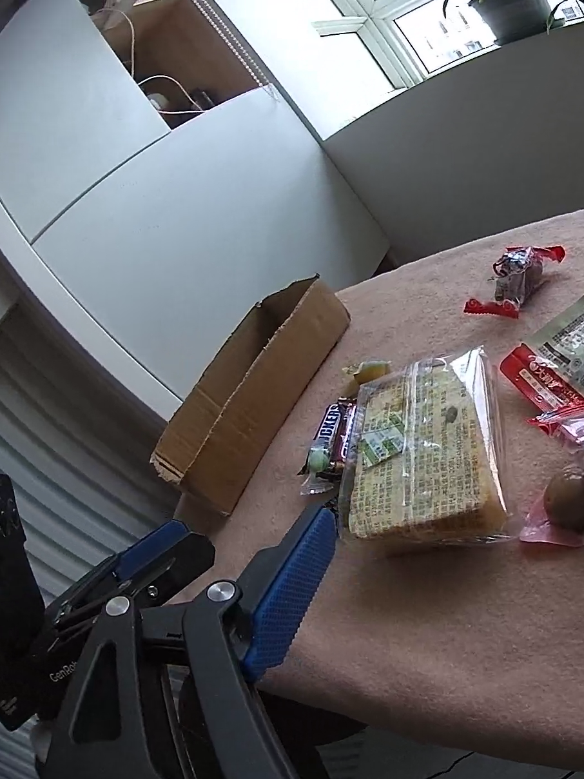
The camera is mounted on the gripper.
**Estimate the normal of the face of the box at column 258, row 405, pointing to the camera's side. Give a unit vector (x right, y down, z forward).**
x=0.57, y=0.10, z=-0.82

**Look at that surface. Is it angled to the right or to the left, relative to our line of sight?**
Right

